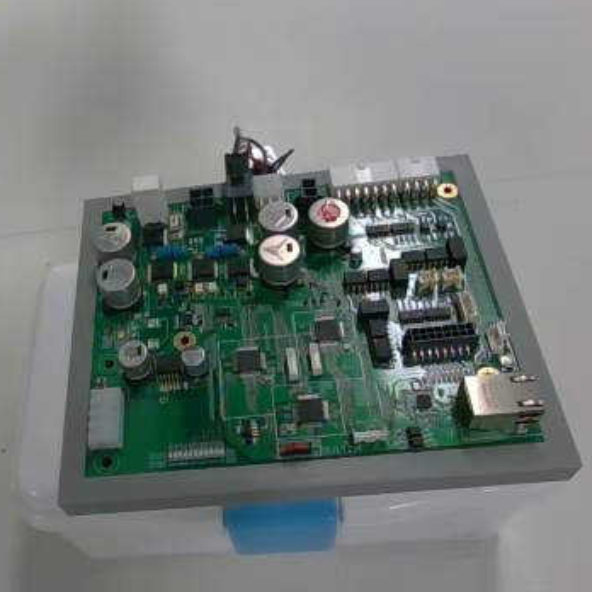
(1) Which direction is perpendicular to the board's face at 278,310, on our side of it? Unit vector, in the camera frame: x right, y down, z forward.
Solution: (-0.02, -0.57, -0.82)
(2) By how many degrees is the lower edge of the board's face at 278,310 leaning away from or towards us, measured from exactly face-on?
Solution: Towards by 34 deg.
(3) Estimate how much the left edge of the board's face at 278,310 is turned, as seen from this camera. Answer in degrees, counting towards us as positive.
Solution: -3
